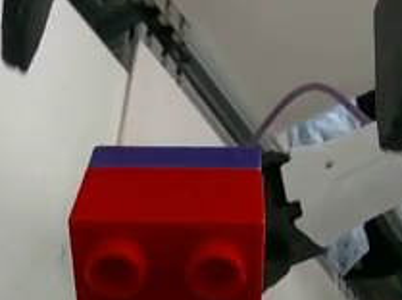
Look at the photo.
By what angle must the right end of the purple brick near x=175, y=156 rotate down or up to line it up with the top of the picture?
0°
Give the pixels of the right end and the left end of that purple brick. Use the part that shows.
x=260, y=157 and x=89, y=156
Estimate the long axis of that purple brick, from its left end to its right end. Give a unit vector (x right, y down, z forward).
(1.00, 0.01, 0.02)
